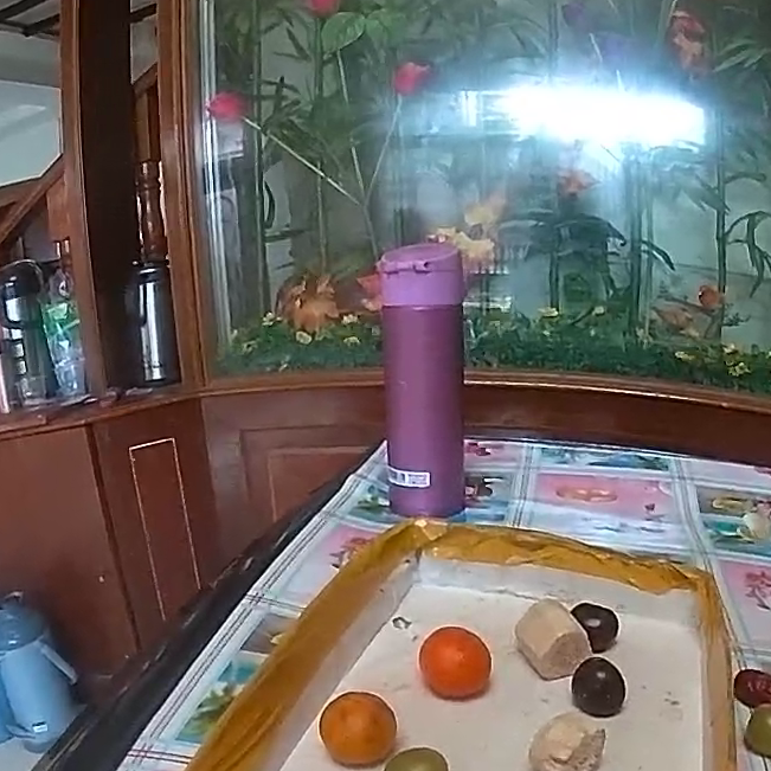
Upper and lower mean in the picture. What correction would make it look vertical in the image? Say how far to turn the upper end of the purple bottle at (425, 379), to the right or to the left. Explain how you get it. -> Ends: upper (422, 242); lower (427, 518)
Result: Turn it 1° right
